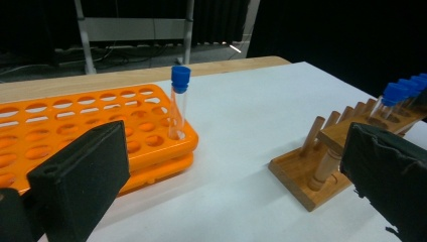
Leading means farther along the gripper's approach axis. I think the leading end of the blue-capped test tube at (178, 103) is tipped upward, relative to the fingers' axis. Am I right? no
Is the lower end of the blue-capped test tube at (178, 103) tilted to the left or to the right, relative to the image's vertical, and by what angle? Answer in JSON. {"direction": "left", "degrees": 5}
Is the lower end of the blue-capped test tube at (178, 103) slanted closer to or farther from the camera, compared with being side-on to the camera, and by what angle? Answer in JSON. {"direction": "farther", "degrees": 32}
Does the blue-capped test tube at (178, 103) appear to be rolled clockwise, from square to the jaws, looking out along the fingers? yes
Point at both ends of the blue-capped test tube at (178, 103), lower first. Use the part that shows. (174, 139) and (181, 66)
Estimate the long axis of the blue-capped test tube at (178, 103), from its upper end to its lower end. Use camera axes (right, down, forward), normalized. x=-0.17, y=0.81, z=0.57
